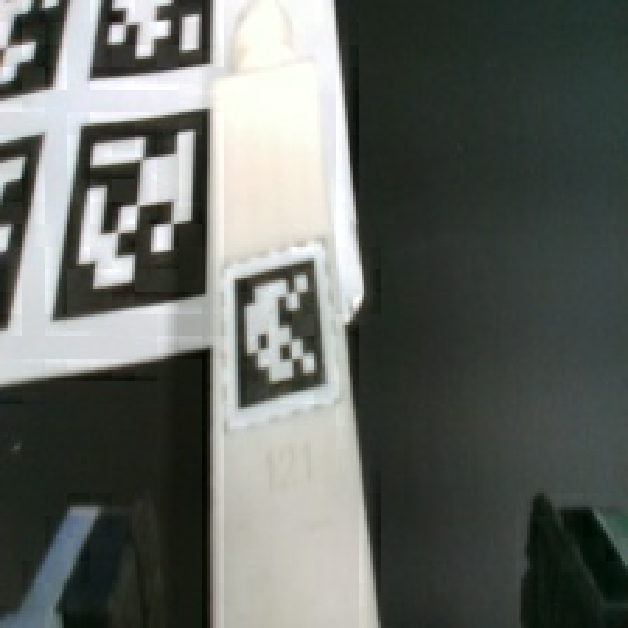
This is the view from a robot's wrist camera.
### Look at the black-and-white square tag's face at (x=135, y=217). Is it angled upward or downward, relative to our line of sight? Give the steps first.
Normal (right, down, forward): (-0.04, -0.54, -0.84)
Result: upward

